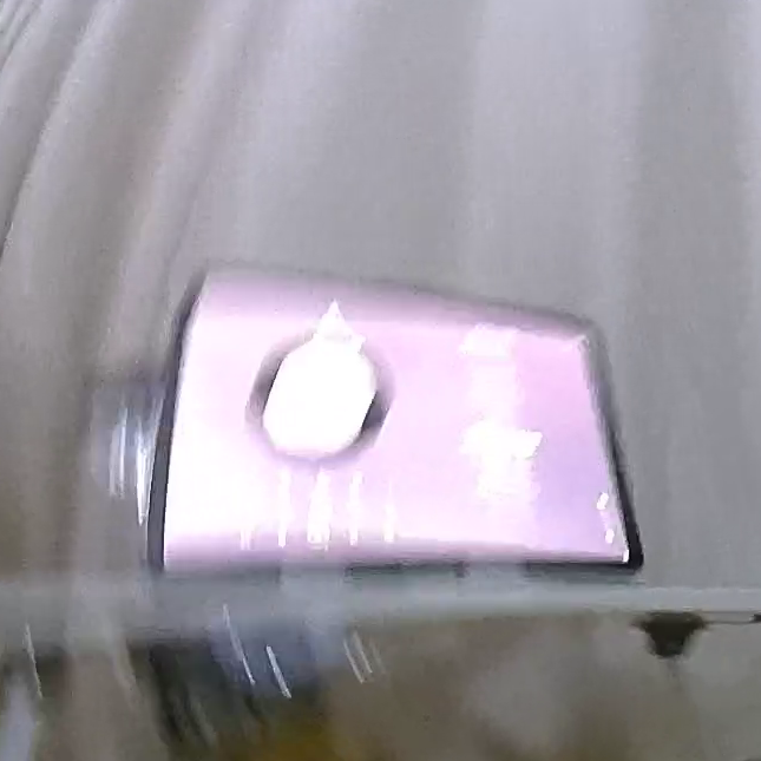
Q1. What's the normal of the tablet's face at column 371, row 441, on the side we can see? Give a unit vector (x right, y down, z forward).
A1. (0.22, -0.65, -0.72)

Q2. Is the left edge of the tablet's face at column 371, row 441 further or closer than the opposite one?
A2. Closer.

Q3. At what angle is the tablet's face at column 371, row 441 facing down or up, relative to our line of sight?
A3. Up by 38 degrees.

